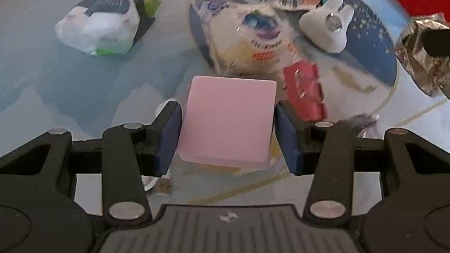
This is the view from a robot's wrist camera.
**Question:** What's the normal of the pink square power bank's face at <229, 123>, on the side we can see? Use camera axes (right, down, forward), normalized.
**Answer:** x=-0.13, y=-0.33, z=-0.93

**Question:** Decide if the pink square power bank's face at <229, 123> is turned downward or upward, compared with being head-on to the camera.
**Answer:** Up.

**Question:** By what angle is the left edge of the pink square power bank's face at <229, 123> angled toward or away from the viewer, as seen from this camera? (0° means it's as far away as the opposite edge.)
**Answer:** 7° away.

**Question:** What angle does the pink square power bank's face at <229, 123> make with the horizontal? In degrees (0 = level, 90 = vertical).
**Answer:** 21°.

